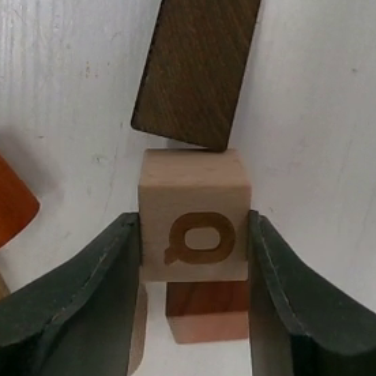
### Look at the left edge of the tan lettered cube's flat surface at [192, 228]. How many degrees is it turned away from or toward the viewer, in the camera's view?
2 degrees toward

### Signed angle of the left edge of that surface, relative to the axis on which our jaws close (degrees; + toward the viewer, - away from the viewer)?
5

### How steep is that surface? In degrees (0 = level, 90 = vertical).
2 degrees

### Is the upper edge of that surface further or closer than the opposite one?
closer

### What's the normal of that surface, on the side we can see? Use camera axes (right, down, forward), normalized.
x=0.02, y=0.34, z=-0.94

